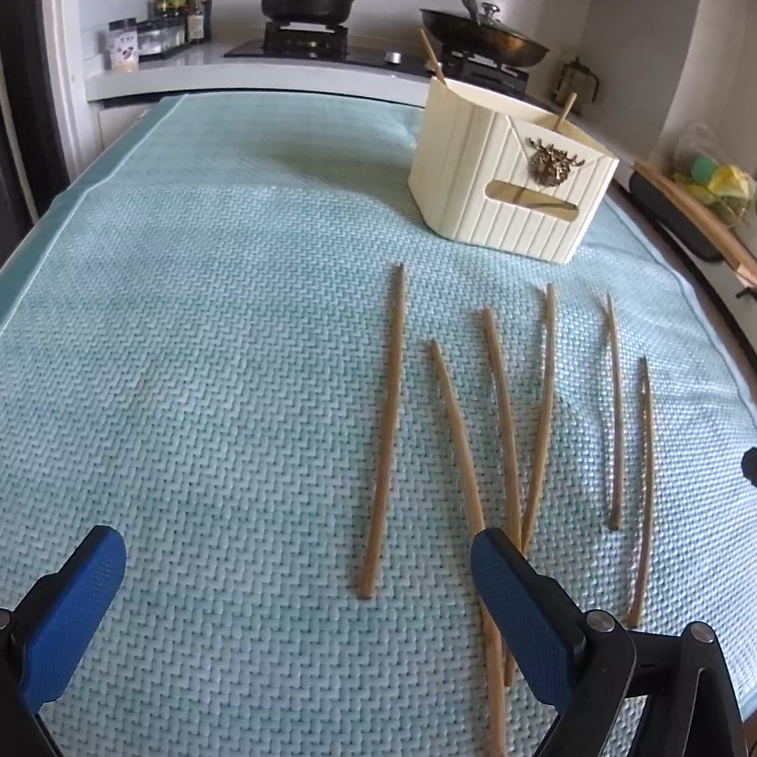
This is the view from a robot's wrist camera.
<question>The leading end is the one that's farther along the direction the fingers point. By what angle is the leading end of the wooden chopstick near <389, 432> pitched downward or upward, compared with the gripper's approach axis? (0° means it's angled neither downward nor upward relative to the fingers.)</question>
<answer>40° upward</answer>
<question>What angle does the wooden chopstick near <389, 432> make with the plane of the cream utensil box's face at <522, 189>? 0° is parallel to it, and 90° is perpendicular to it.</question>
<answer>79°</answer>
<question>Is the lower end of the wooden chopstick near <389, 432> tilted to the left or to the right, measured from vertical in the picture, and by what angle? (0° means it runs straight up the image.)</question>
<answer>6° to the left</answer>
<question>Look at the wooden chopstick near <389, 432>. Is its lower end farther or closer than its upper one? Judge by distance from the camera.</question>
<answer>closer</answer>
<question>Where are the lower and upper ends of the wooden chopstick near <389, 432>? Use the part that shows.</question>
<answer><365, 598> and <401, 264></answer>
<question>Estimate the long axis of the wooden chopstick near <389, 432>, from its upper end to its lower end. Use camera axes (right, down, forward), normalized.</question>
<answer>[-0.09, 0.75, -0.65]</answer>
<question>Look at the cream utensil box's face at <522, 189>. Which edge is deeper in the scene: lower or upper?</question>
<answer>the lower edge</answer>
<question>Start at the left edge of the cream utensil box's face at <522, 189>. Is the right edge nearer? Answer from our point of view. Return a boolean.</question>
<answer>false</answer>
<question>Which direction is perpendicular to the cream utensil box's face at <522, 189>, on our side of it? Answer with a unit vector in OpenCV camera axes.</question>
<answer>[0.09, 0.79, -0.61]</answer>
